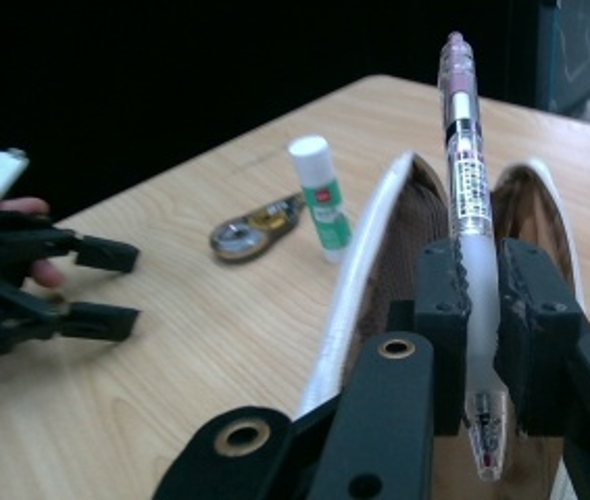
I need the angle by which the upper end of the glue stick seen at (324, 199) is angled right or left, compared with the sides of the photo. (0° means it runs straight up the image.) left by 16 deg
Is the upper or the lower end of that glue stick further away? lower
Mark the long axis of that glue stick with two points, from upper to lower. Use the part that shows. (306, 136) and (342, 260)
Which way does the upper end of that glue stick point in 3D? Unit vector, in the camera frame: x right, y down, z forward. (-0.27, -0.78, -0.56)
